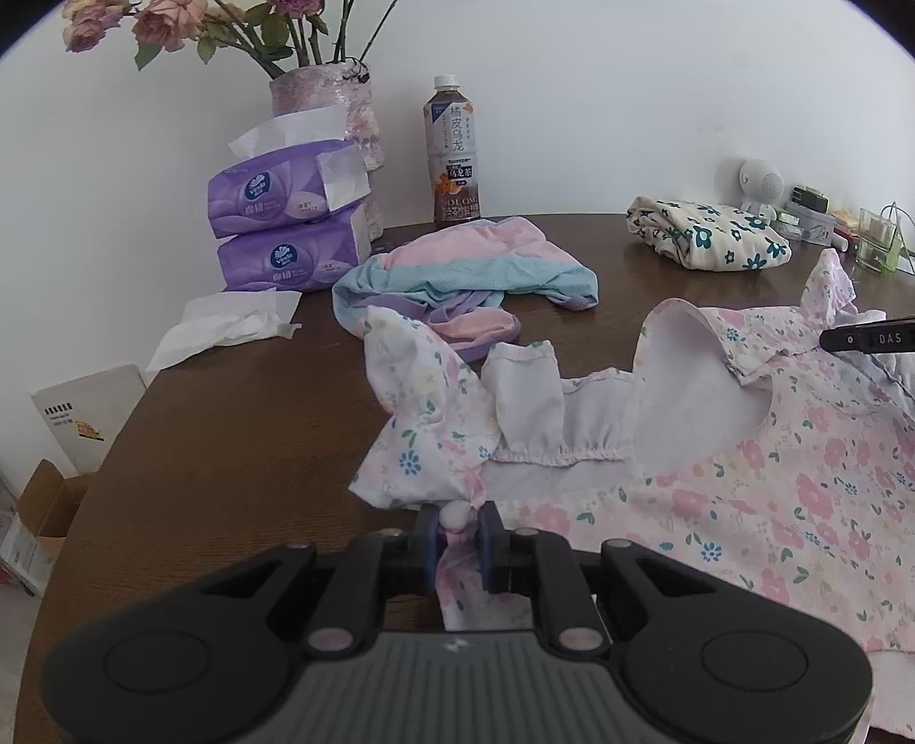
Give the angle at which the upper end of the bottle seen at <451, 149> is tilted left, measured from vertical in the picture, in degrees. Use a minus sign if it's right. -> 4
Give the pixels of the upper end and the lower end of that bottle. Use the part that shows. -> <445, 75> and <456, 225>
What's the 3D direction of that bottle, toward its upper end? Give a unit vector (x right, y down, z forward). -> [-0.06, -0.84, -0.53]
